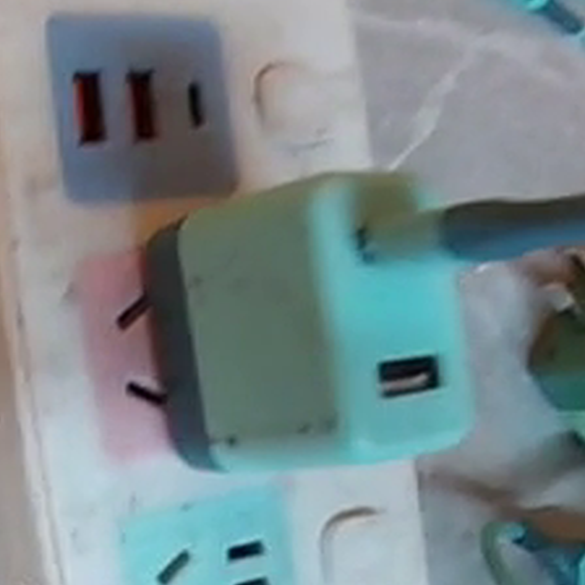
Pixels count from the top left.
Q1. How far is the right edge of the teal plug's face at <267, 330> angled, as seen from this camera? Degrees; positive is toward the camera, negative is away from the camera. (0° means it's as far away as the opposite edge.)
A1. 51

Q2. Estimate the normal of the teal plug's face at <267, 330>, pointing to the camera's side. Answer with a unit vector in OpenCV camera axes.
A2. (-0.76, 0.04, -0.65)

